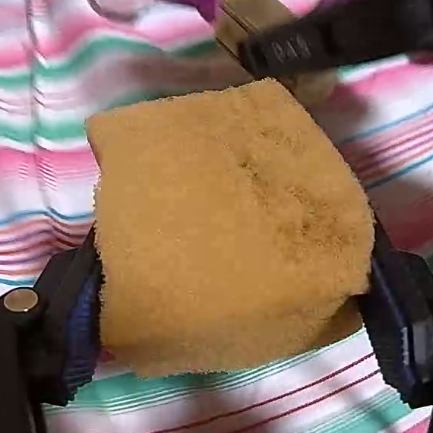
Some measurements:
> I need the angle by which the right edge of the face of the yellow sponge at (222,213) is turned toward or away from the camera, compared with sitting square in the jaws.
away by 1 deg
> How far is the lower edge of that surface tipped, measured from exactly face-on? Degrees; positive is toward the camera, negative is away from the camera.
31
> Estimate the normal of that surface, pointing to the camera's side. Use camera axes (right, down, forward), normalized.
[0.00, -0.51, -0.86]
